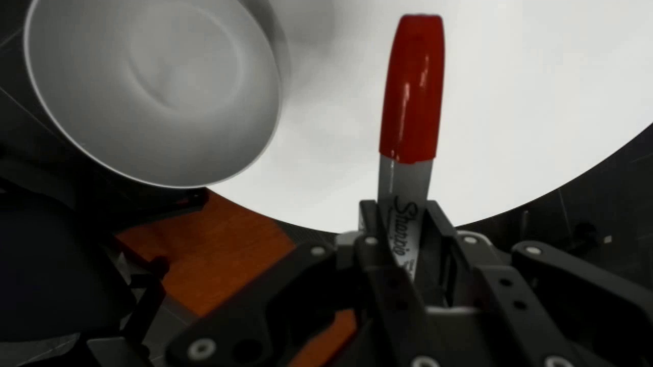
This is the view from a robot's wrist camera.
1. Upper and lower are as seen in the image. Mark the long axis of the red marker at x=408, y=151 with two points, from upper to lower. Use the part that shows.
x=420, y=15 and x=397, y=276
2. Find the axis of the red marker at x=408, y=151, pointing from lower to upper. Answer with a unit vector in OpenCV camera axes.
(0.00, -0.93, -0.38)
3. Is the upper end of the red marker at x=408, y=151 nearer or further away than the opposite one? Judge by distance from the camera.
nearer
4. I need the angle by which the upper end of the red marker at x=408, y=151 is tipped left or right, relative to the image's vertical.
5 degrees right
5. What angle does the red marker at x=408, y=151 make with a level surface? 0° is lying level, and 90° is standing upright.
15 degrees
